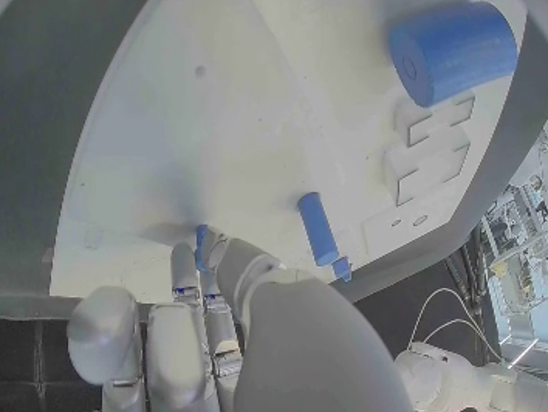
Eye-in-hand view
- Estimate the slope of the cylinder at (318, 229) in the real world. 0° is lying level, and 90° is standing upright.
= 86 degrees
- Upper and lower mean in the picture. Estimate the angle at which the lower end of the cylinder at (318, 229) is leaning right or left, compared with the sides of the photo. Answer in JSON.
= {"direction": "right", "degrees": 19}
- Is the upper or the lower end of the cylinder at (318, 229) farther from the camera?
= Upper
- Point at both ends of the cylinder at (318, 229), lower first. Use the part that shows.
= (329, 263) and (306, 194)
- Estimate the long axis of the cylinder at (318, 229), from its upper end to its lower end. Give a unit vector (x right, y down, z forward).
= [0.26, 0.75, -0.61]
